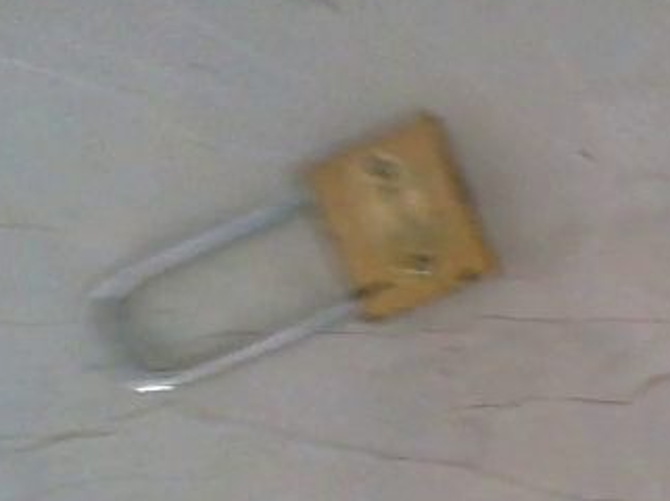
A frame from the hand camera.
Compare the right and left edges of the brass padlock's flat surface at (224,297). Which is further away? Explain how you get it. Normal (right, down, forward): [-0.19, 0.02, -0.98]
Result: Left
